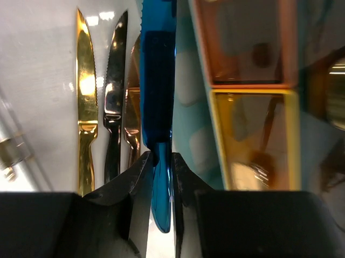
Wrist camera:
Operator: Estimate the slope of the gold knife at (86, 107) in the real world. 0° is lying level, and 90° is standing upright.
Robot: 0 deg.
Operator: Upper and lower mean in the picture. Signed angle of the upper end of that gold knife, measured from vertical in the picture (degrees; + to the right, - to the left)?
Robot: -1
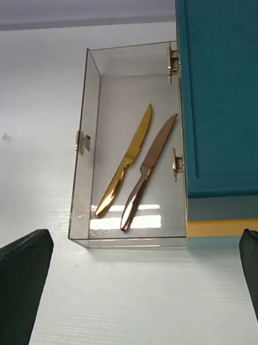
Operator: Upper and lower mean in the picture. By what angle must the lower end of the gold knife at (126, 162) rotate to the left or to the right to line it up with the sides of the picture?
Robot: Turn it 26 deg right.
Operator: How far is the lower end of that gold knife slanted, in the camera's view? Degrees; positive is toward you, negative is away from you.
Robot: 19
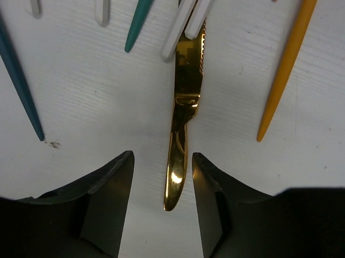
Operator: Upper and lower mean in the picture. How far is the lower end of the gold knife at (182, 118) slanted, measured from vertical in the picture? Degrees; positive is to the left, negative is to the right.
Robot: 8
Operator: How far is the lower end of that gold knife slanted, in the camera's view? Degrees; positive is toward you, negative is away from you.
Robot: -28
